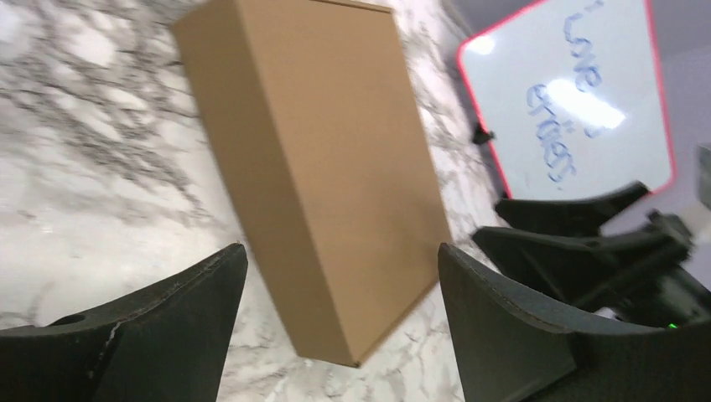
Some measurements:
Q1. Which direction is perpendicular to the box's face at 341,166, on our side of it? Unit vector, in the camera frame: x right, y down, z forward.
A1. (0.75, -0.12, -0.65)

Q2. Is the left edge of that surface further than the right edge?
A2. No

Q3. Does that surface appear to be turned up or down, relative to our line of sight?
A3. Up

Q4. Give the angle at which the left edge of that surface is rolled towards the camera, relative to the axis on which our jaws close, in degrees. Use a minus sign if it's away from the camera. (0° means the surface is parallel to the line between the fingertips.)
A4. 48

